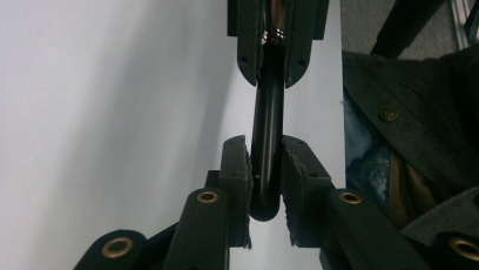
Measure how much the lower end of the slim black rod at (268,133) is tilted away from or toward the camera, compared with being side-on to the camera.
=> toward by 7°
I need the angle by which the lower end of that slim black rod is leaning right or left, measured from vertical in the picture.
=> left by 3°
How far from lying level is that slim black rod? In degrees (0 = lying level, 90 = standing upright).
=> 14°
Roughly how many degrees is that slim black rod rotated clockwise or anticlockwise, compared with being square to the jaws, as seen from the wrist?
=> clockwise by 4°
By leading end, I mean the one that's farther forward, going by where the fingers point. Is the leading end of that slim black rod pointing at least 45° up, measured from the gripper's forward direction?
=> yes
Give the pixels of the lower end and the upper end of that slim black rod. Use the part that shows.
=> (263,220) and (273,44)
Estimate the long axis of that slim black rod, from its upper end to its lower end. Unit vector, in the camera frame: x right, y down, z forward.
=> [-0.07, 0.99, -0.10]
